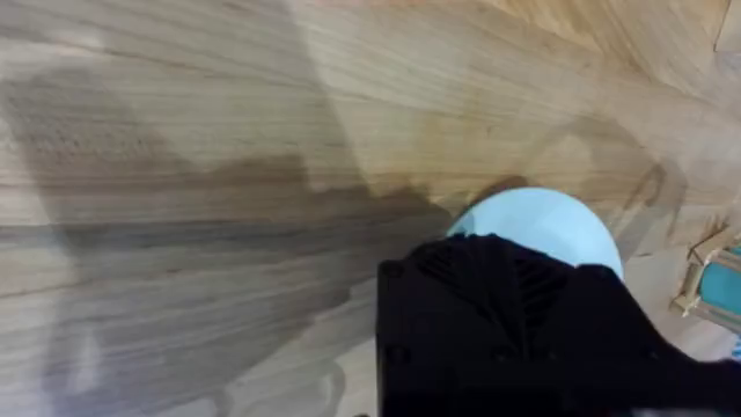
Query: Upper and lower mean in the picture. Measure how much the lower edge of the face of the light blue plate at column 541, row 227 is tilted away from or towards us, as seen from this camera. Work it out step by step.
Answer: Normal (right, down, forward): (0.18, 0.07, -0.98)
Result: Away by 8°.
